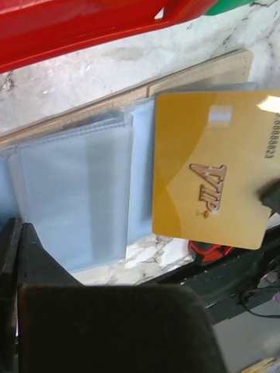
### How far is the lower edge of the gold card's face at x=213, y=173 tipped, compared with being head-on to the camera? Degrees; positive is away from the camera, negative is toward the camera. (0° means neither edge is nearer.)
26

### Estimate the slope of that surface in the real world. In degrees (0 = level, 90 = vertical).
46°

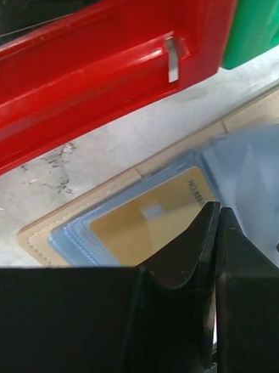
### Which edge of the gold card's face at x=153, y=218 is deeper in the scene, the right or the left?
the right edge

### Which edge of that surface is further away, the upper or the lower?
the lower edge

